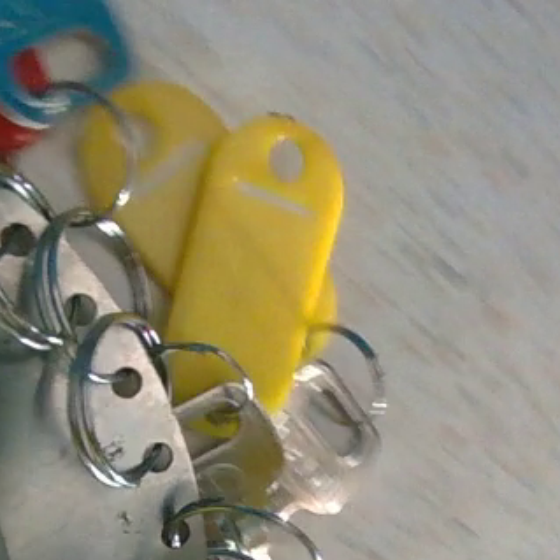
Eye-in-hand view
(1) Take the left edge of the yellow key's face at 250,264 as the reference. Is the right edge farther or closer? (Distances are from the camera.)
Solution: Farther.
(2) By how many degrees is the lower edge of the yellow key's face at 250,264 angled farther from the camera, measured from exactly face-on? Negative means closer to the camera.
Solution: -6
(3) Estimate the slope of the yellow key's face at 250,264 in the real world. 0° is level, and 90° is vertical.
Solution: 9 degrees.
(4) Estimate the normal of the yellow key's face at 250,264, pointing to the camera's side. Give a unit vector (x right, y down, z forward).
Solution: x=0.33, y=-0.07, z=-0.94
